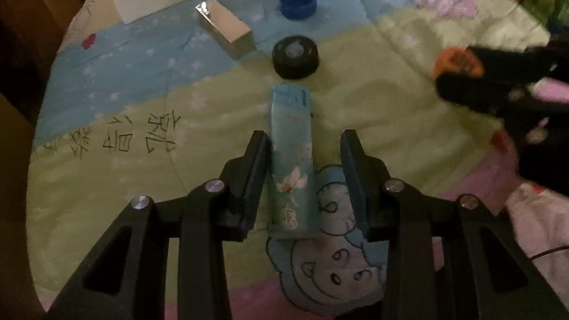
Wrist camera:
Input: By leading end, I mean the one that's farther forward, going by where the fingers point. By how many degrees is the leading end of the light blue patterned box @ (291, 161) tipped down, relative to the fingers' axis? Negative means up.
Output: -35
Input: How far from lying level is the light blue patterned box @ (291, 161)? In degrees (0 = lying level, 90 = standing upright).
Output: 1 deg
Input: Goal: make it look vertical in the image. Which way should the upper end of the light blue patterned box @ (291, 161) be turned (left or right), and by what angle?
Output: Turn it right by 3 deg
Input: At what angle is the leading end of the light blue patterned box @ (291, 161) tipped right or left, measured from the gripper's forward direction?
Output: Left by 5 deg
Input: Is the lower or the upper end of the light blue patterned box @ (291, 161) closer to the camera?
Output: Lower
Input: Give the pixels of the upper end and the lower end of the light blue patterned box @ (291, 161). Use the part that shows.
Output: (287, 83) and (296, 238)
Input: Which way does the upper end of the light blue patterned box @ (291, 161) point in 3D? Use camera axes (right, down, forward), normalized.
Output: x=-0.03, y=-0.94, z=0.35
